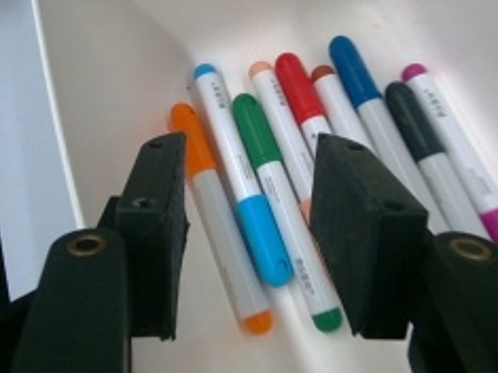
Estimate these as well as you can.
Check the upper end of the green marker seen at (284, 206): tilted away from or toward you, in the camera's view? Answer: Away.
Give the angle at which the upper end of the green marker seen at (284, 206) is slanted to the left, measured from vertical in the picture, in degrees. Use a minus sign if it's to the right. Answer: 21
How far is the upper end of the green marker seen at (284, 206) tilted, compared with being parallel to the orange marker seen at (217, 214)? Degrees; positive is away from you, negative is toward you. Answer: 0
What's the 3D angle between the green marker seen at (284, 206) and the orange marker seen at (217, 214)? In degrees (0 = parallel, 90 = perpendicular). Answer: 1 degree.
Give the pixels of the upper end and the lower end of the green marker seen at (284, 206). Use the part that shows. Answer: (241, 94) and (333, 330)
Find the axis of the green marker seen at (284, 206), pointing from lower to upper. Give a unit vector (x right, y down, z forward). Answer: x=-0.33, y=-0.91, z=0.25
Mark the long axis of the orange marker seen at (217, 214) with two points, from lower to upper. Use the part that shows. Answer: (256, 335) and (181, 103)
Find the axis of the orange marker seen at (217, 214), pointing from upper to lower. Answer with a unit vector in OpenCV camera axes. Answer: x=0.32, y=0.92, z=-0.24
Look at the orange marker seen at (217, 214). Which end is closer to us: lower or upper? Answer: Lower.
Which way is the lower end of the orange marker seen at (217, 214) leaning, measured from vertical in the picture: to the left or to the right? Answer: Right.
